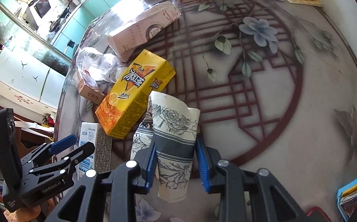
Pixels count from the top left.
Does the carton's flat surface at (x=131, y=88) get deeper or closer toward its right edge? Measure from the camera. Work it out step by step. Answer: Normal (right, down, forward): (-0.36, -0.29, -0.89)
Result: Closer.
